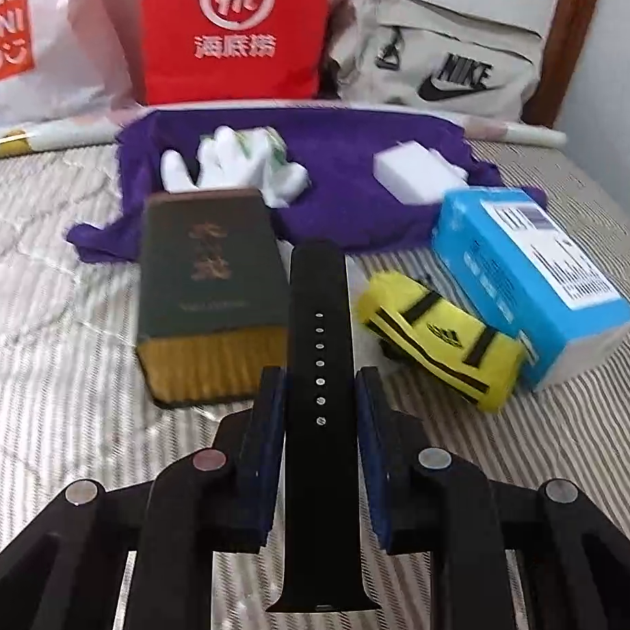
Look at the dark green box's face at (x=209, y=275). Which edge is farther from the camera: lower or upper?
upper

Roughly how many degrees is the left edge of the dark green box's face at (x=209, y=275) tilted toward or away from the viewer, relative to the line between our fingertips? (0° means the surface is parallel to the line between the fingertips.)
6 degrees toward

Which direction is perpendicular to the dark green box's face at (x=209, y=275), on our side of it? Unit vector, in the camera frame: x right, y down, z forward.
(0.11, -0.66, -0.74)

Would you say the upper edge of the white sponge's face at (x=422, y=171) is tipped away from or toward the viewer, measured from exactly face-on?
away

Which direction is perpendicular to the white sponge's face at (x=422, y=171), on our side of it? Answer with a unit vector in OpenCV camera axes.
(-0.11, -0.55, -0.83)

